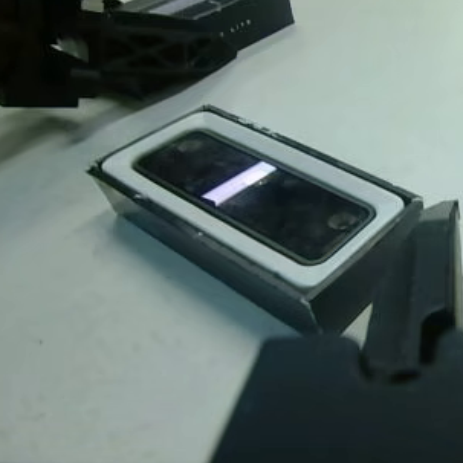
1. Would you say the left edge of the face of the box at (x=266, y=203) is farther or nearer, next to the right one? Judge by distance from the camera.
farther
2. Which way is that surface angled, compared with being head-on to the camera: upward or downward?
up
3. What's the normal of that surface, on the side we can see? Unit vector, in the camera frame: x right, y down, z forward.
[-0.33, -0.70, -0.63]
